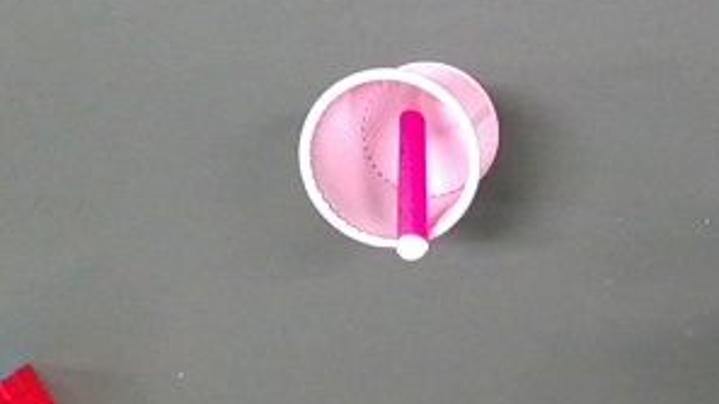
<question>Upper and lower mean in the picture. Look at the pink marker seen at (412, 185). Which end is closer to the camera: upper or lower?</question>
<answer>the lower end</answer>
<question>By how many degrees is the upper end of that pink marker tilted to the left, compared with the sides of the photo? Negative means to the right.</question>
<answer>0</answer>
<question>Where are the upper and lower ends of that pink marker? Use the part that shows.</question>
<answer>(411, 110) and (412, 260)</answer>
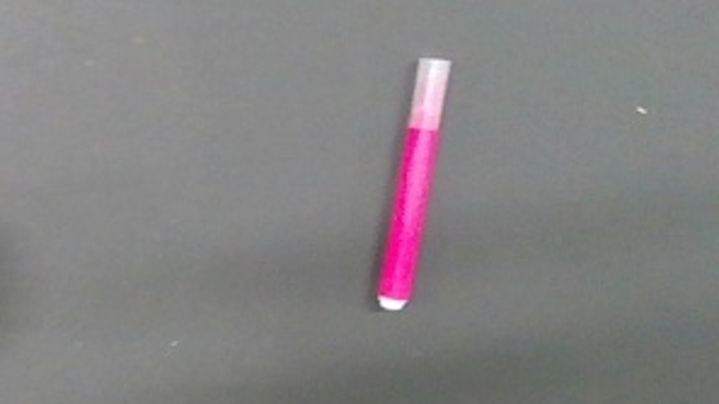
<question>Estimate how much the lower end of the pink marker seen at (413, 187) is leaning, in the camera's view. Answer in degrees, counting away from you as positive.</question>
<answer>3</answer>
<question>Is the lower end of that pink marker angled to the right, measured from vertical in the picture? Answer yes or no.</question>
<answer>no</answer>
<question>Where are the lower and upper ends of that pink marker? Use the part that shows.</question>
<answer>(392, 309) and (436, 58)</answer>
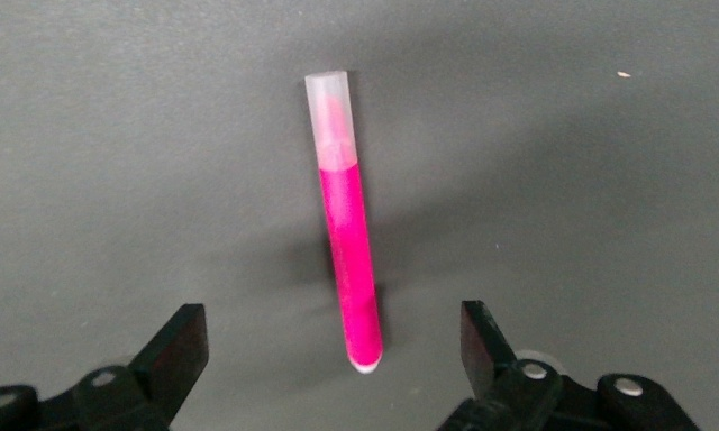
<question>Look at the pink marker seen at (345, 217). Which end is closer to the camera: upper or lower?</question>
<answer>the upper end</answer>
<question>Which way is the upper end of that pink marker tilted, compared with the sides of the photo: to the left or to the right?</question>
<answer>to the left</answer>
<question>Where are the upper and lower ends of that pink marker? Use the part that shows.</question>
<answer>(324, 72) and (368, 372)</answer>
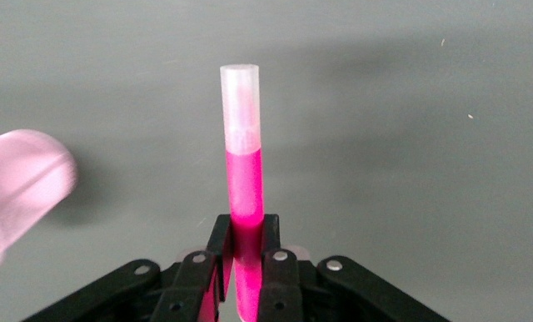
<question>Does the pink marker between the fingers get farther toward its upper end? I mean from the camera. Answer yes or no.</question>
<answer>no</answer>
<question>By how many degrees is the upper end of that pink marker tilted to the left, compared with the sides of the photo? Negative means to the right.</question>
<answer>2</answer>
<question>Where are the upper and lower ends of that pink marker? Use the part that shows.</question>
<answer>(240, 64) and (251, 321)</answer>
